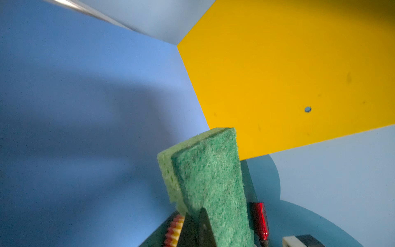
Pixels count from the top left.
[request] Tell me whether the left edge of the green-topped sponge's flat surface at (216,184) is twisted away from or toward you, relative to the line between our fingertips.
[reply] toward
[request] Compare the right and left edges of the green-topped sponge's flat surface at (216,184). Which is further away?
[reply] the right edge
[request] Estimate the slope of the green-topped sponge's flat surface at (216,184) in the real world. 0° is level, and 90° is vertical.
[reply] 14°
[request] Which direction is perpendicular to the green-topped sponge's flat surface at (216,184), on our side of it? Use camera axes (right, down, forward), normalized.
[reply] x=0.73, y=-0.12, z=-0.67
